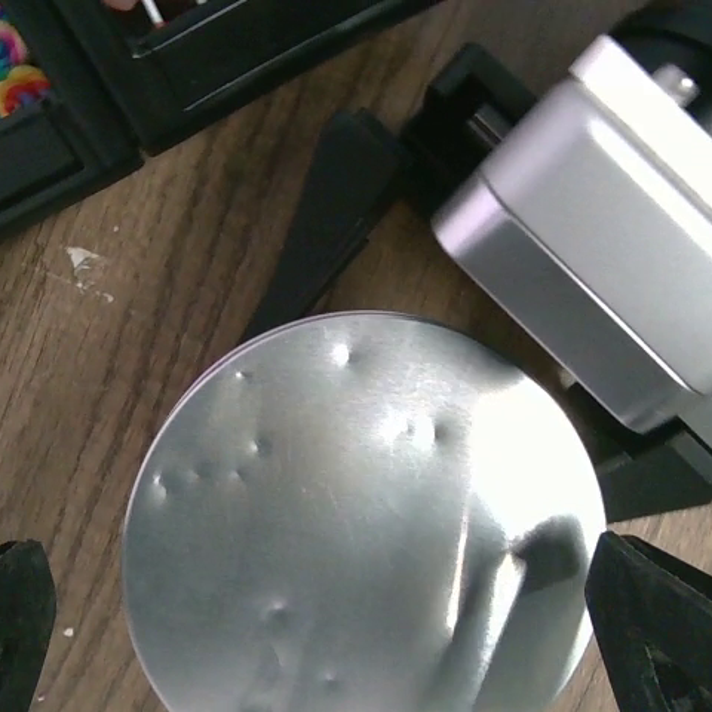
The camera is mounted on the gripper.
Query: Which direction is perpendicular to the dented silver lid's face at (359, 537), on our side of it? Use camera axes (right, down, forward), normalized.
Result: (0.09, -0.02, -1.00)
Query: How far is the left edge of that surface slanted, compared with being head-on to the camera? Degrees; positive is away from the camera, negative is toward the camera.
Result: -6
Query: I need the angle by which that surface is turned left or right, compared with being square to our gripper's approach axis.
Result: 2° right
